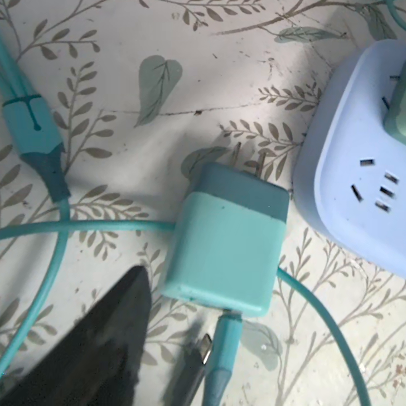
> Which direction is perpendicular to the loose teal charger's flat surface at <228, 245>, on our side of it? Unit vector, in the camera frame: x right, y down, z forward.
[0.20, -0.11, -0.97]
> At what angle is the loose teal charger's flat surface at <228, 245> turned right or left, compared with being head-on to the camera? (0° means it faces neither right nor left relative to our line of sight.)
right by 15°
